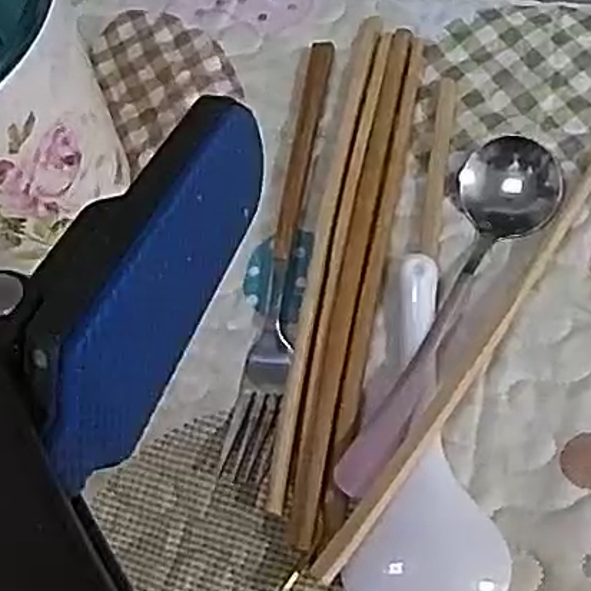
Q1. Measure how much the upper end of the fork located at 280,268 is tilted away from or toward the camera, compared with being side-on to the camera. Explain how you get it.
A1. Ends: upper 321,43; lower 250,490
Axis, lower to upper (right, down, forward): x=0.16, y=-0.93, z=0.34
Result: away from the camera by 23°

